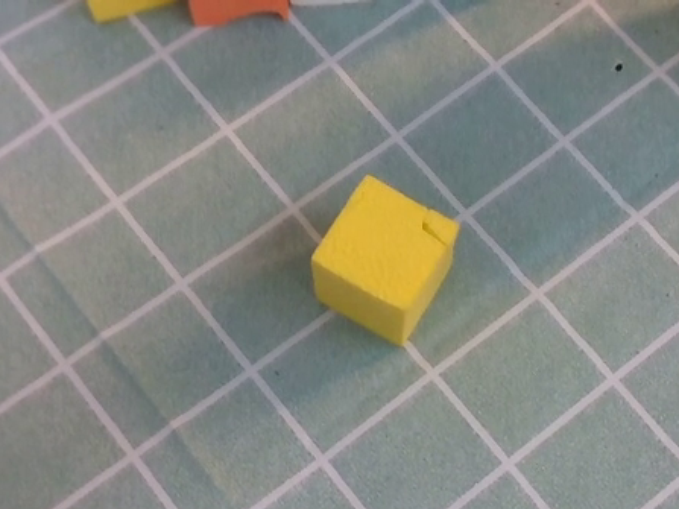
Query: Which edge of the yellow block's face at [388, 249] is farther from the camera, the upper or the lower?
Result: the upper edge
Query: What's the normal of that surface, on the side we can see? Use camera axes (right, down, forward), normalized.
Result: (-0.06, -0.39, -0.92)
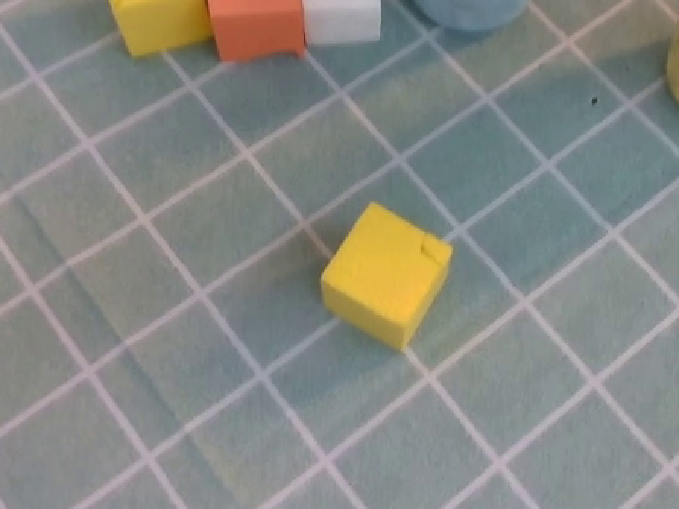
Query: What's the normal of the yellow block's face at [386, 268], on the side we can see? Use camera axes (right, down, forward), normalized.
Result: (-0.05, -0.36, -0.93)
